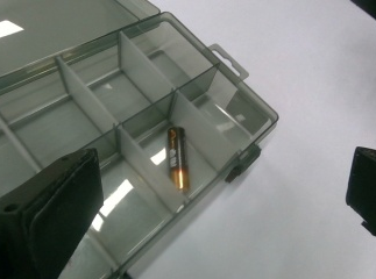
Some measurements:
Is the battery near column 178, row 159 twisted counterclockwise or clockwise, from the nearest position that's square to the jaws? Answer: CCW
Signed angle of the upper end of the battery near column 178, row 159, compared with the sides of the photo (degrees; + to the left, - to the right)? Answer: 6
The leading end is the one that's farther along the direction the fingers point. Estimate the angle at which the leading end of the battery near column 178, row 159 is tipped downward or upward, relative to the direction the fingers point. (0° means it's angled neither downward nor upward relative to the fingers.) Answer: 53° up
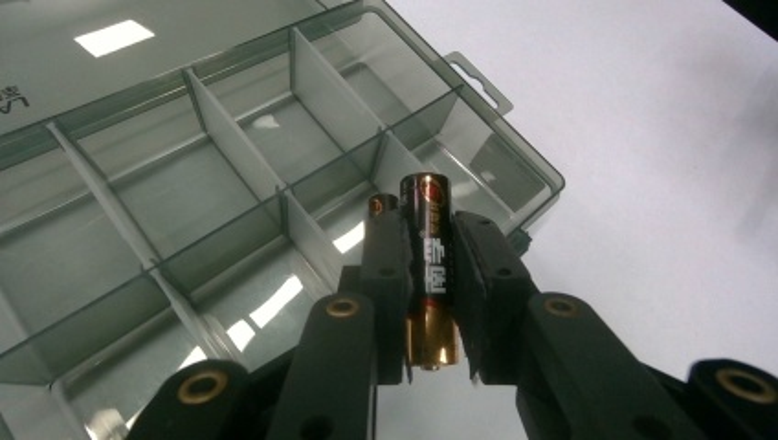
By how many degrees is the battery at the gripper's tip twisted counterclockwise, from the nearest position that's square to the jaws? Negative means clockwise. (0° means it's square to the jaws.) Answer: 0
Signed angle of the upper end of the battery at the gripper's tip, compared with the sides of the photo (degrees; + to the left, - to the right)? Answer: 2
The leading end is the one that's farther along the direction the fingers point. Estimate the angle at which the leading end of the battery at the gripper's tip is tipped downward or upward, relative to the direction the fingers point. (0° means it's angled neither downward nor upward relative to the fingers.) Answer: 52° up
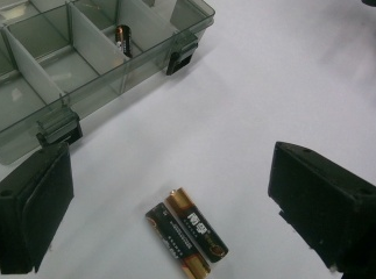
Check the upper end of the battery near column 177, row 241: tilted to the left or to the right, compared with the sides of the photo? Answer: left
